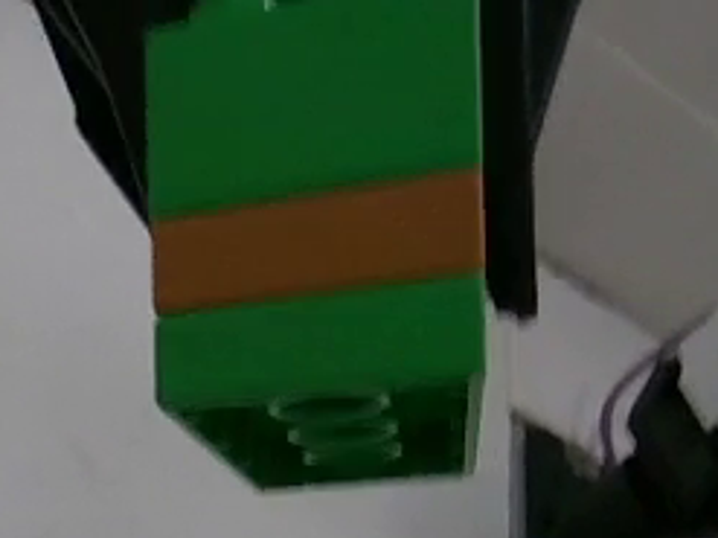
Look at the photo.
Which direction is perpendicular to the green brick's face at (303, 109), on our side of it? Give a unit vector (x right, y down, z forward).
(-0.06, -0.30, -0.95)
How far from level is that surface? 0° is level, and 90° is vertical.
54°
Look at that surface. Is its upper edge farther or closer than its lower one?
farther
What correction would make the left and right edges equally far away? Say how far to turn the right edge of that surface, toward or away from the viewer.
turn it 7° away from the viewer
